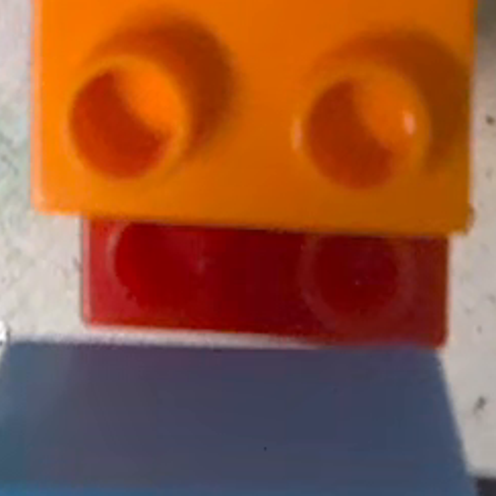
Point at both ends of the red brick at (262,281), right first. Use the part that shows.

(450,302) and (79,260)

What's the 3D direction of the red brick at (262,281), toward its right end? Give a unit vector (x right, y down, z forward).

[0.99, 0.09, 0.11]

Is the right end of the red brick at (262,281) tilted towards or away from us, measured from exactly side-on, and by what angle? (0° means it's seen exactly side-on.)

away by 7 deg

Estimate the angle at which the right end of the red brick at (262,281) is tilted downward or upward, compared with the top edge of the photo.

down by 7 deg

